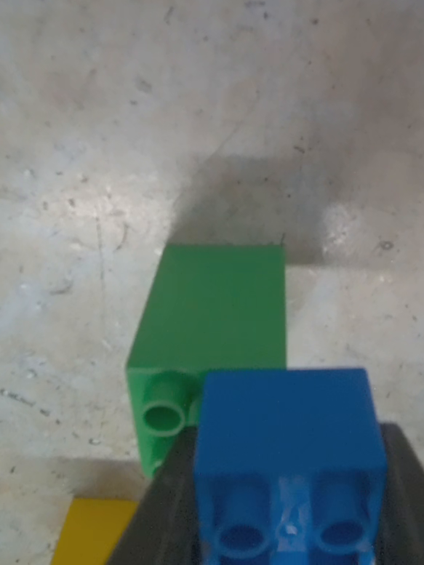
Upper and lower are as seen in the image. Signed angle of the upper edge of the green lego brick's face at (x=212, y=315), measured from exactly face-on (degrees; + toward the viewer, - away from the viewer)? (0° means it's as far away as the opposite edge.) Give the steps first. Normal (right, down, forward): (-0.02, -0.73, -0.68)
Result: -44
